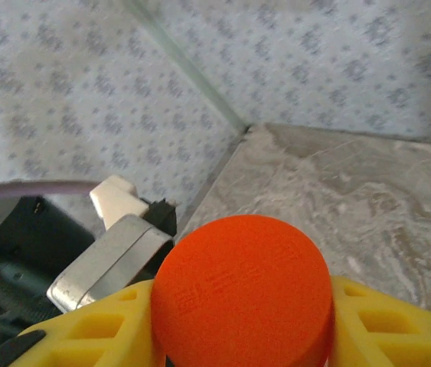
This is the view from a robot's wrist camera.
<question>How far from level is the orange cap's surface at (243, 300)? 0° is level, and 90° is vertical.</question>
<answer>29 deg</answer>
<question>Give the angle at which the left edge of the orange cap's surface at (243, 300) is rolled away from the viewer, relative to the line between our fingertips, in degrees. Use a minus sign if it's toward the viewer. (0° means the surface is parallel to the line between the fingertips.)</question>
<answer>5</answer>
